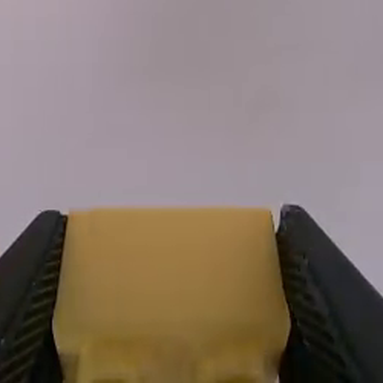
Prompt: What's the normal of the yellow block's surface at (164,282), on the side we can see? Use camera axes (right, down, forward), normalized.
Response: x=0.05, y=-0.50, z=-0.86

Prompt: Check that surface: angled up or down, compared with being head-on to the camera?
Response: Up.

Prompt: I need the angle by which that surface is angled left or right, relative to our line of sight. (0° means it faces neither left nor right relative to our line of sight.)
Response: 1 degree right.

